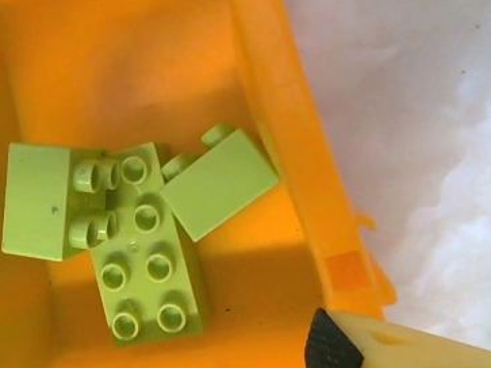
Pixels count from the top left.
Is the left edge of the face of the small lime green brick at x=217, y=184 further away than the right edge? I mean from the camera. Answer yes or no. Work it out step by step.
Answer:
Normal (right, down, forward): x=-0.11, y=0.07, z=-0.99
Result: yes
